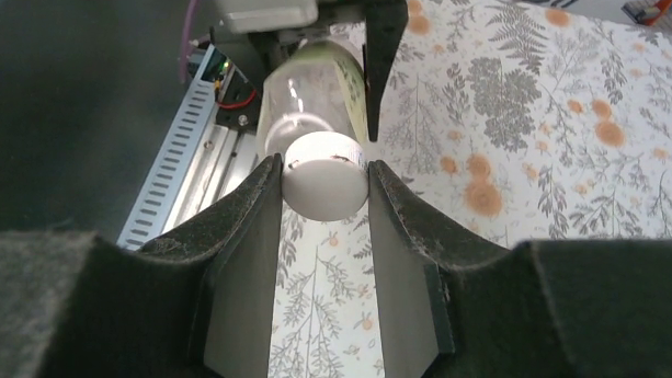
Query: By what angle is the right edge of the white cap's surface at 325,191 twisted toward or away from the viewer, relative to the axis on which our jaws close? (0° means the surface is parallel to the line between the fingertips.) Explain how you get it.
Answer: Normal (right, down, forward): (0.02, 0.67, -0.74)
Line between the fingertips: (1.00, 0.00, 0.01)
Result: Away from the viewer by 1 deg.
